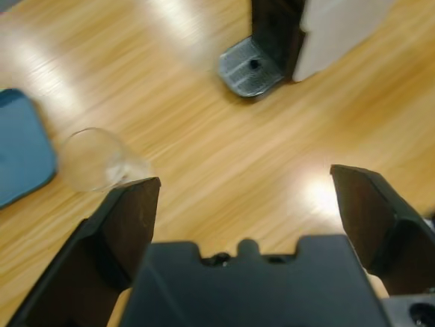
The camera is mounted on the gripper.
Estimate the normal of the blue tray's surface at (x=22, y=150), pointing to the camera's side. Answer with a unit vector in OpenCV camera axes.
x=-0.09, y=-0.27, z=-0.96
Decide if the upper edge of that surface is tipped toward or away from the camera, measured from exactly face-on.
away from the camera
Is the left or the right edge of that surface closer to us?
the right edge
